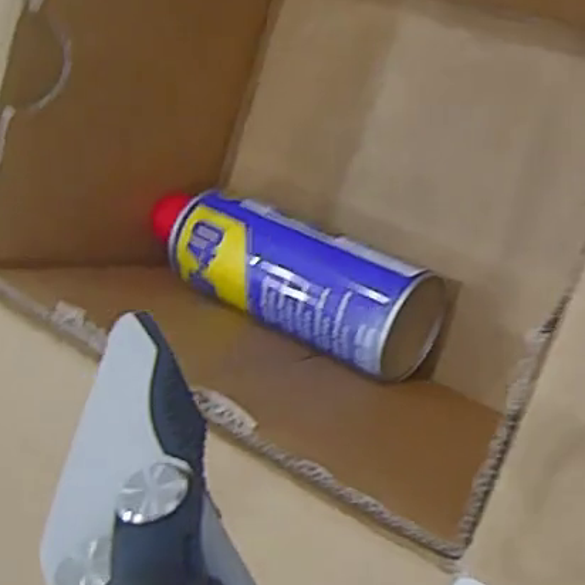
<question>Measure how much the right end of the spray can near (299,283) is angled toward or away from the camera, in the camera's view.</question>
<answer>35 degrees toward the camera</answer>
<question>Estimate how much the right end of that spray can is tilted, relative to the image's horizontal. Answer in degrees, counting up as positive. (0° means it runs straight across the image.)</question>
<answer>-25</answer>
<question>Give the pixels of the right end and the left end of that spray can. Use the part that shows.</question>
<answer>(432,346) and (151,214)</answer>
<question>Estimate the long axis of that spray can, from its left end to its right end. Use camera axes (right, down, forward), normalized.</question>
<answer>(0.75, 0.37, -0.55)</answer>
